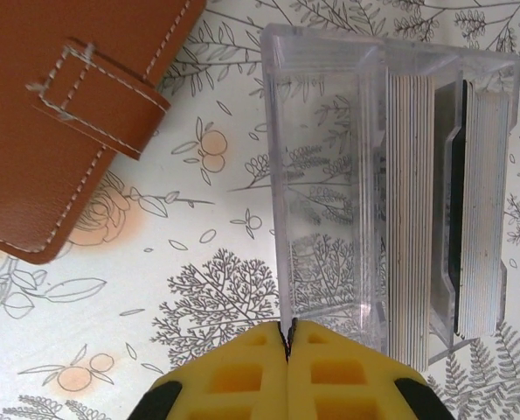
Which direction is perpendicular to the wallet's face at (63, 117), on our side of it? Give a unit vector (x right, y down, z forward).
x=0.24, y=0.12, z=-0.96
